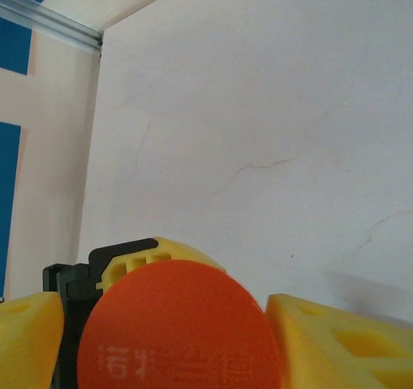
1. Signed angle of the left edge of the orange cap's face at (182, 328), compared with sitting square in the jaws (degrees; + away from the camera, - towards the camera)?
5
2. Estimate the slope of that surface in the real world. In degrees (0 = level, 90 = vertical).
45°.
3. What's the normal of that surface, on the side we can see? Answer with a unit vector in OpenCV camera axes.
(0.04, -0.36, -0.93)
